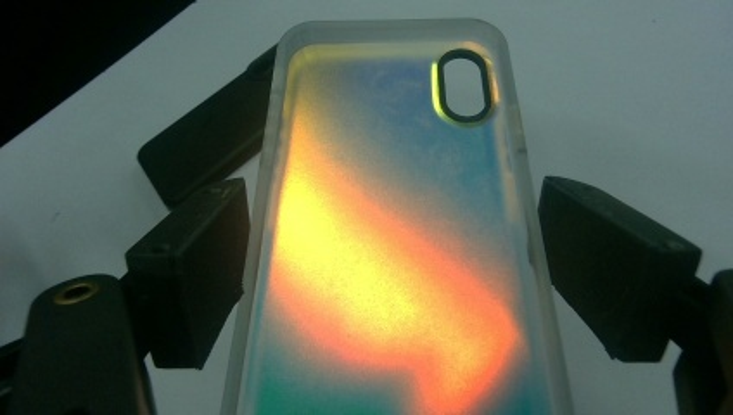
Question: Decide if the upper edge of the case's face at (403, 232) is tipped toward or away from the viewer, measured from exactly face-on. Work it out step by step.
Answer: Normal (right, down, forward): x=-0.05, y=-0.40, z=-0.92
Result: away

